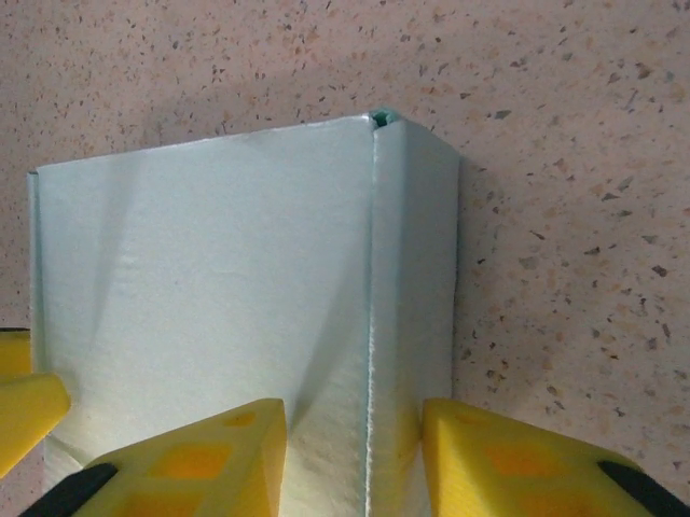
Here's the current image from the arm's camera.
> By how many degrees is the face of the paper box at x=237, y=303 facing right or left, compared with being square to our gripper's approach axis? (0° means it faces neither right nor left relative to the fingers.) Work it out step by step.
Normal (right, down, forward): x=-0.51, y=0.03, z=-0.86
Fingers: x=0.01, y=-0.43, z=0.90
Result: 32° left
